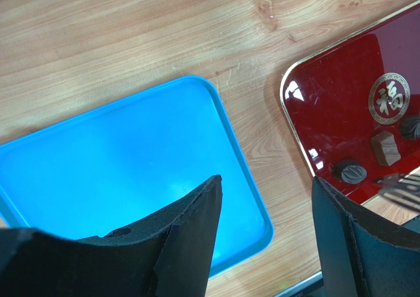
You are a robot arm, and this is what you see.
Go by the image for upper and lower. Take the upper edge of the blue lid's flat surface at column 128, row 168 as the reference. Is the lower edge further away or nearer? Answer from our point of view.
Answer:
Further away
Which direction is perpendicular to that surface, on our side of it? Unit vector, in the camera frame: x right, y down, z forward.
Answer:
(0.09, 0.21, -0.97)
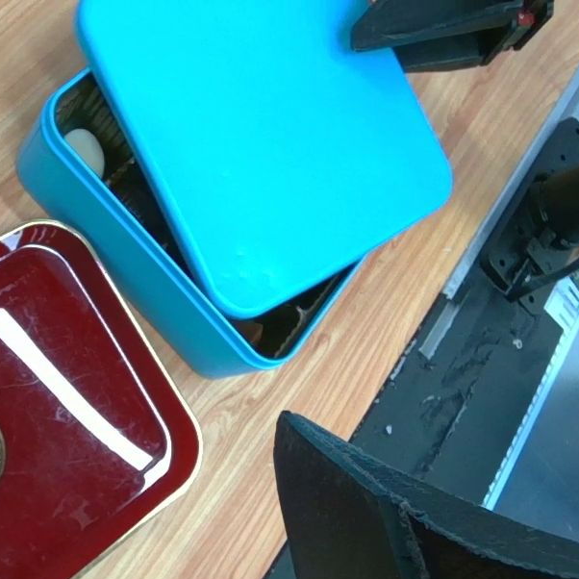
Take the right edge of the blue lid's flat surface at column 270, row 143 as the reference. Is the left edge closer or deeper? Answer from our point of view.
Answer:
Closer
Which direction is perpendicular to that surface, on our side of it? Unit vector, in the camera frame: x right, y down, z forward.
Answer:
(0.59, -0.21, -0.78)
